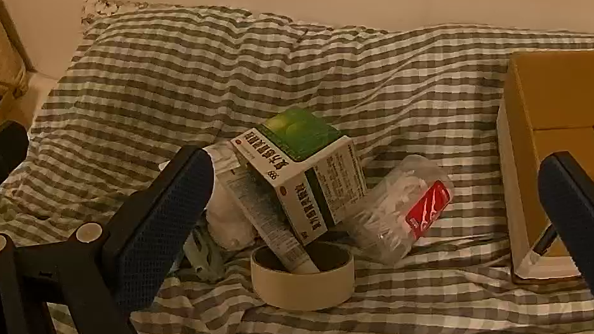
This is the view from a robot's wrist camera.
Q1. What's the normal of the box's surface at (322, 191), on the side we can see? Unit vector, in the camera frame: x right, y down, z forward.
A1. x=0.45, y=0.25, z=-0.86

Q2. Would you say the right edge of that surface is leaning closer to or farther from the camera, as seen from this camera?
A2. Farther.

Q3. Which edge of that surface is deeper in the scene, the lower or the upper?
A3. Lower.

